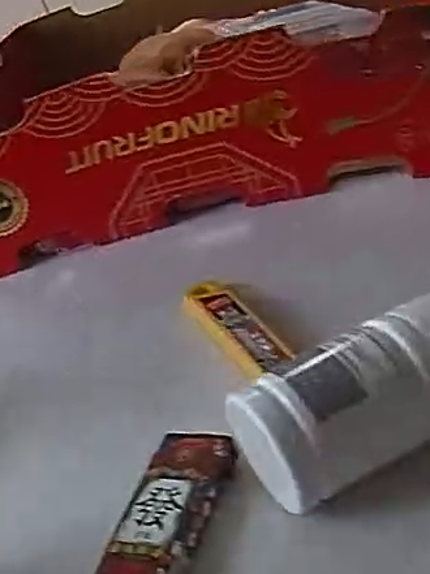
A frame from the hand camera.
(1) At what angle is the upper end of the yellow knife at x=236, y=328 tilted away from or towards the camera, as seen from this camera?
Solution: Away by 55°.
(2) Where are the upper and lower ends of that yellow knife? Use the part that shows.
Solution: x=193, y=284 and x=278, y=373
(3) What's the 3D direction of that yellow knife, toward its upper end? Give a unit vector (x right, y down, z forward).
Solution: x=-0.37, y=-0.38, z=0.85
